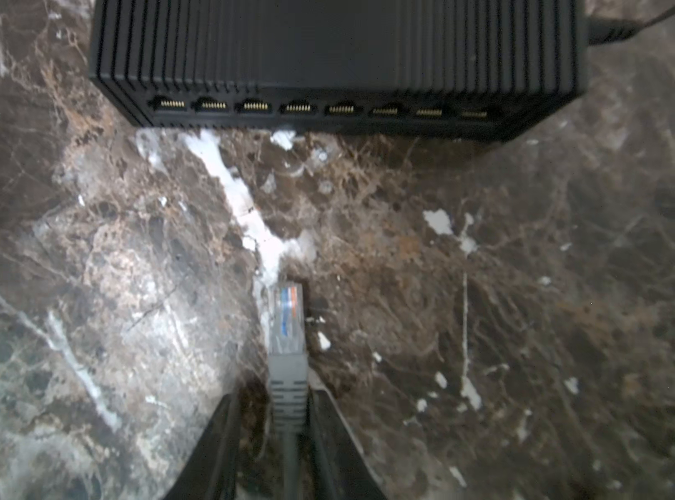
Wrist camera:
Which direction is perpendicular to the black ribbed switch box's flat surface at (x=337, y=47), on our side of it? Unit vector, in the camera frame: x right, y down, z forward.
(0.18, -0.07, -0.98)
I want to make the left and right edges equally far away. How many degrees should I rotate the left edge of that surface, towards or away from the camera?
turn it 10° away from the camera
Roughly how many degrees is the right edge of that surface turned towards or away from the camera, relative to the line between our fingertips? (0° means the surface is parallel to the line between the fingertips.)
3° towards the camera
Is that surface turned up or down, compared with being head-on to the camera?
up
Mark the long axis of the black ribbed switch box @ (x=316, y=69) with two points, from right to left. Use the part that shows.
(x=591, y=74) and (x=87, y=66)
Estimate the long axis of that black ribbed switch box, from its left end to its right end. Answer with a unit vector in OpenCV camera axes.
(0.98, 0.04, 0.18)
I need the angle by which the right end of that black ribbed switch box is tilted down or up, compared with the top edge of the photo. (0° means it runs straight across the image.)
1° down
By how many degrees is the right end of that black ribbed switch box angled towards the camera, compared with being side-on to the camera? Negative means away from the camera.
-6
